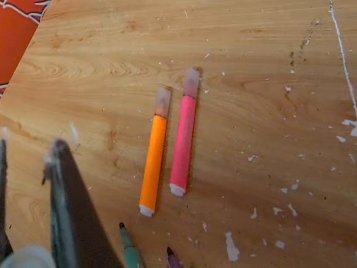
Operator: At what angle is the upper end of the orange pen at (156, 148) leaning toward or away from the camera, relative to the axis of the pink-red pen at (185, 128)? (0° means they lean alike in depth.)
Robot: 1 degree toward.
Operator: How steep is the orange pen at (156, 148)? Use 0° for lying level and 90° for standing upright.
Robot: 1 degree.
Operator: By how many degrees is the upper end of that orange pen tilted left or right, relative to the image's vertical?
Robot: 8 degrees right.
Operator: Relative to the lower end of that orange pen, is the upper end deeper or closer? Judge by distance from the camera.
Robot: Deeper.
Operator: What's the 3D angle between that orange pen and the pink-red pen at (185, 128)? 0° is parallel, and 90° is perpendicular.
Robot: 1 degree.
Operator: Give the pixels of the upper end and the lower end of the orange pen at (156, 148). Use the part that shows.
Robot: (165, 87) and (146, 216)
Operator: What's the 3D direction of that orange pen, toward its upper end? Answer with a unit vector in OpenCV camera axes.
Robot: [0.19, -0.92, 0.34]
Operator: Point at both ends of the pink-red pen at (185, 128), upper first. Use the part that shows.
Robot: (192, 68) and (177, 195)
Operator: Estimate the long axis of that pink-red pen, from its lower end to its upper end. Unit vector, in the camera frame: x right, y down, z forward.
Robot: [0.21, -0.91, 0.36]
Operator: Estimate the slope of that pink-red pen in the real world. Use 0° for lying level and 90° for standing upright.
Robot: 0 degrees.
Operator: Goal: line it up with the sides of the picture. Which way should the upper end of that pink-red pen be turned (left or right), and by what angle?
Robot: Turn it 7 degrees left.
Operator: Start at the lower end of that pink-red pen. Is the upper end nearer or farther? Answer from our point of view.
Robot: Farther.
